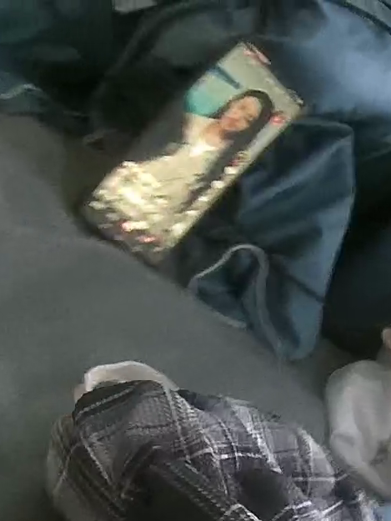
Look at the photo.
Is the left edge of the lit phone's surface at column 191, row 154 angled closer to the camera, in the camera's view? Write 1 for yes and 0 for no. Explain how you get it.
Normal (right, down, forward): [0.47, 0.33, -0.82]
Result: 1
